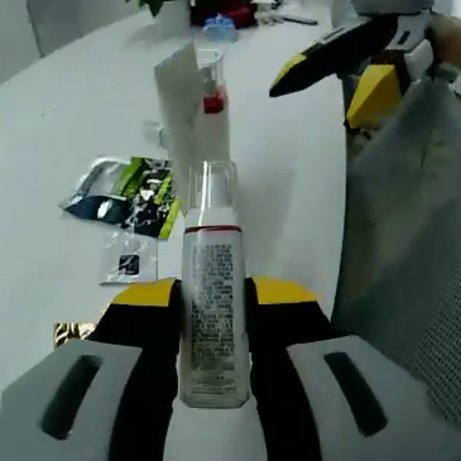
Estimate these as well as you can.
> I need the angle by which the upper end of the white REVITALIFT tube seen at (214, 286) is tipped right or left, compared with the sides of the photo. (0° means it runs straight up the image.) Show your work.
Ends: upper (211, 162); lower (215, 408)
Result: 1° left
